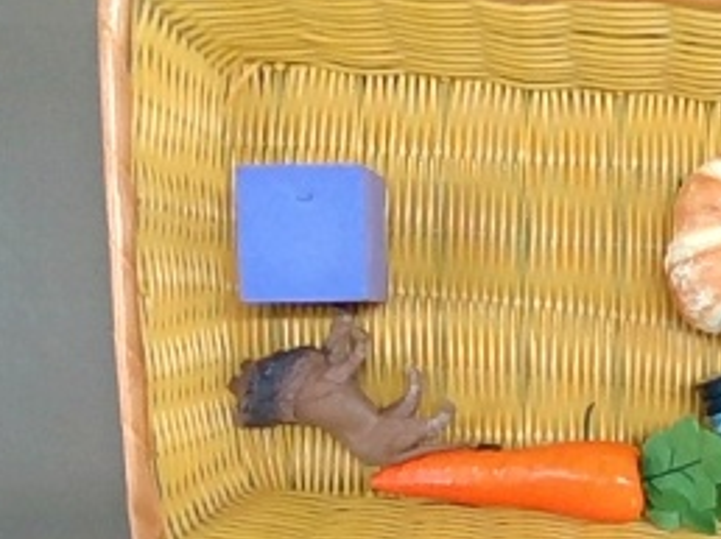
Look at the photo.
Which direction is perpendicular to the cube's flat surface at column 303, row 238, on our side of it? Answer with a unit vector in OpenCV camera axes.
x=-0.19, y=-0.04, z=-0.98
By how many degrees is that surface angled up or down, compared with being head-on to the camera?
up by 4°
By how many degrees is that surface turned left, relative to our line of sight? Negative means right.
13
